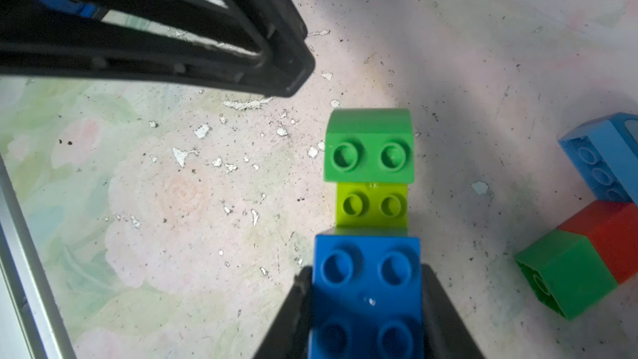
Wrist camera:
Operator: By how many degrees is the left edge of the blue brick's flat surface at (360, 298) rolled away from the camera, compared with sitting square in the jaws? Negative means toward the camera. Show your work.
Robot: Normal (right, down, forward): (-0.21, 0.03, -0.98)
Line between the fingertips: (0.99, 0.02, -0.14)
Result: 4
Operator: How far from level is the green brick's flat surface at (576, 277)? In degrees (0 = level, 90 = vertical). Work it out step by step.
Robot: Normal (right, down, forward): (-0.14, 0.00, -0.99)
Up: (-0.15, -0.03, -0.99)
Result: 1 degree
